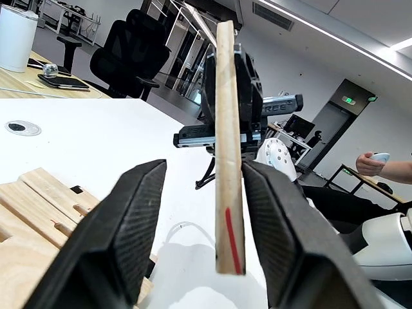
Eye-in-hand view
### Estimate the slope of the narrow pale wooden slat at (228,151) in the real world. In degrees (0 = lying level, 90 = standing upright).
38°

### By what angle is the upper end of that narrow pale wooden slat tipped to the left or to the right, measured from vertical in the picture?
1° to the left

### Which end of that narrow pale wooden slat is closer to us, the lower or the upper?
the lower end

